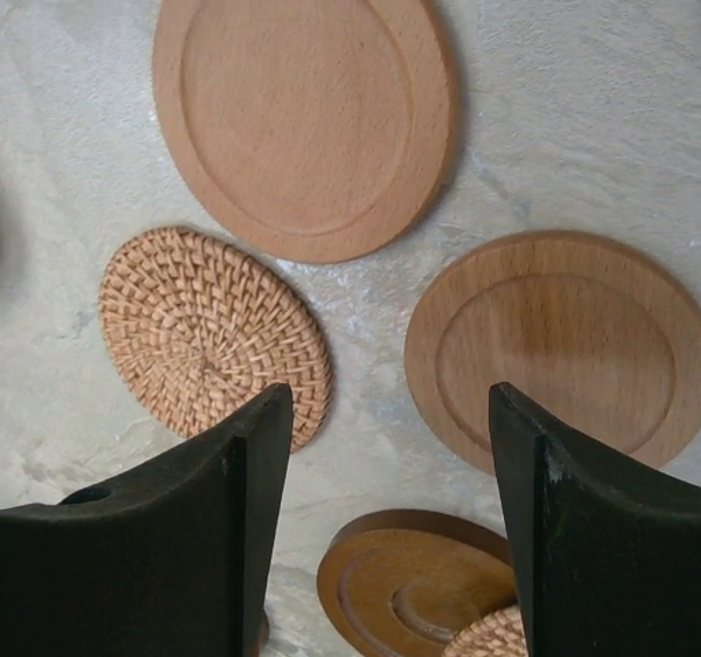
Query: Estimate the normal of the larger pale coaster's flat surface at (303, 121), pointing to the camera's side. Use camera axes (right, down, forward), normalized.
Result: (-0.37, 0.46, -0.81)
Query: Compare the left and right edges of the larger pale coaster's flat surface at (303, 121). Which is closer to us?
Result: right
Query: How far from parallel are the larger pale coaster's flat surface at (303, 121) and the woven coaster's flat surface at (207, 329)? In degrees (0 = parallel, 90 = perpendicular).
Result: 0°
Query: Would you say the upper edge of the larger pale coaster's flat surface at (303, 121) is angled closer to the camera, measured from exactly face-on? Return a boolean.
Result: true
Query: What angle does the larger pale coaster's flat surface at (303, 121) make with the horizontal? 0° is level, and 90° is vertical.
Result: 0°
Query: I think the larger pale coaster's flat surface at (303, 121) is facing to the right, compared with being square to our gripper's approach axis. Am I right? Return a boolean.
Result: false
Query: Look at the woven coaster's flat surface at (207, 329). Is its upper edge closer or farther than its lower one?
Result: closer
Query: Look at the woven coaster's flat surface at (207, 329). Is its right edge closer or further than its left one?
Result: closer
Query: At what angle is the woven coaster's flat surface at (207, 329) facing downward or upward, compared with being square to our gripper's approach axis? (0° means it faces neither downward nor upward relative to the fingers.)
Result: up by 22°
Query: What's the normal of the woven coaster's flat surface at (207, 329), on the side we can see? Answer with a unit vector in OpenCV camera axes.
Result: (-0.37, 0.46, -0.81)
